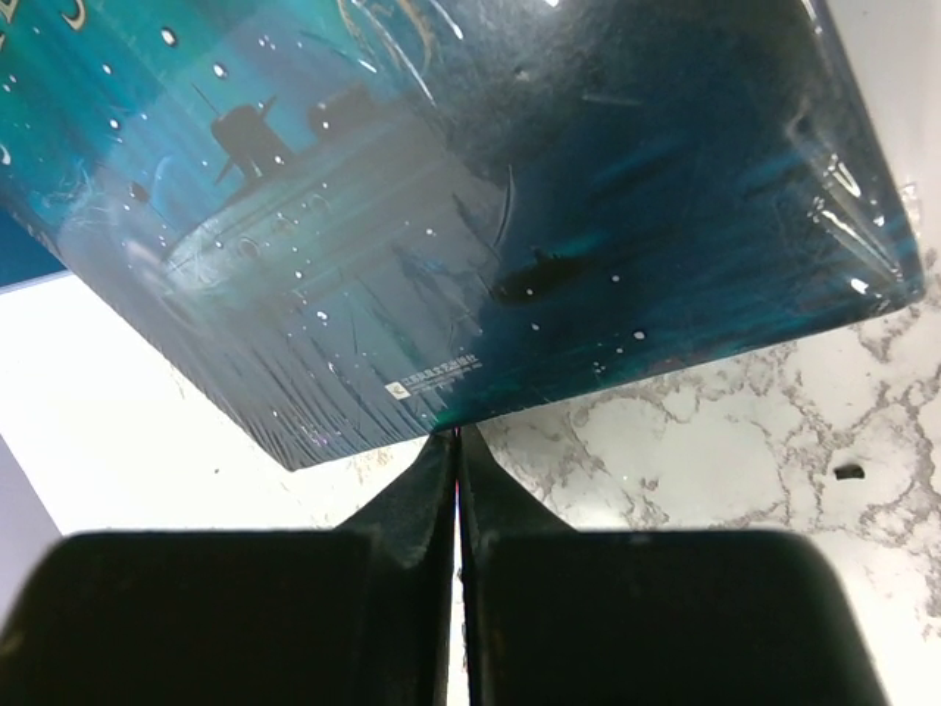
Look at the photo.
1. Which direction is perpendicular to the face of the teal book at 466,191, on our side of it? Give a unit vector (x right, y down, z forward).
x=-0.30, y=0.62, z=-0.73
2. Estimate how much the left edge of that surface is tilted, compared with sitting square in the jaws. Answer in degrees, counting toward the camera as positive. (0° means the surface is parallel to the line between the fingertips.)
-18
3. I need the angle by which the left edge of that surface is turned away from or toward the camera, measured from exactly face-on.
19° away from the camera
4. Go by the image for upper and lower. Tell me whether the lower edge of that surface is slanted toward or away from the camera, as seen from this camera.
away from the camera
